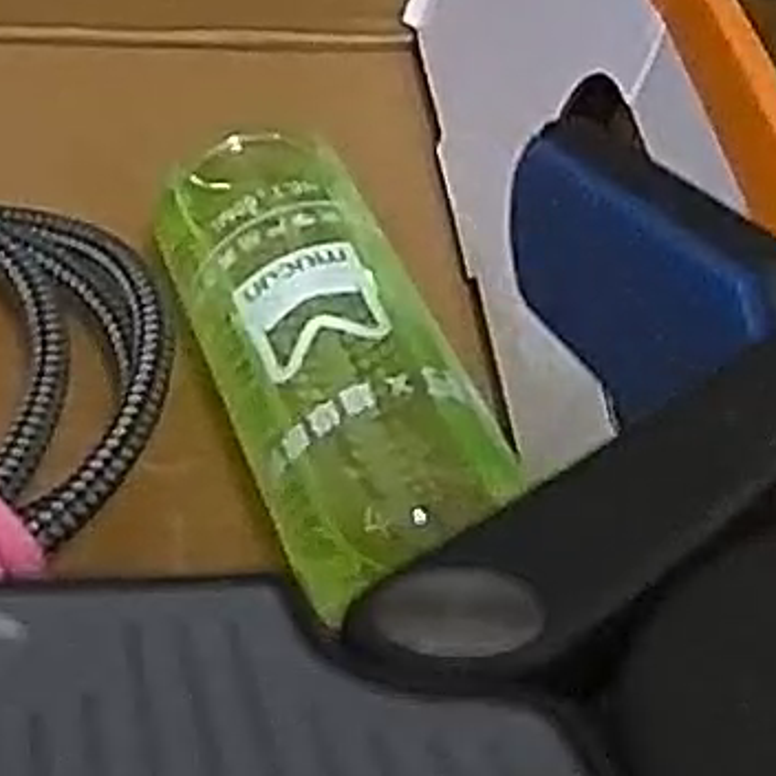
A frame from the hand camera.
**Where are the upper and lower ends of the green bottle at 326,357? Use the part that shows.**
221,139 and 429,573

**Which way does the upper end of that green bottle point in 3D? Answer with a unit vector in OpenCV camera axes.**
(-0.37, -0.73, 0.57)

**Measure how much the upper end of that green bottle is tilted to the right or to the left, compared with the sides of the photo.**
26° to the left

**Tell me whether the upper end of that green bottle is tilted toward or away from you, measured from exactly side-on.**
away from me

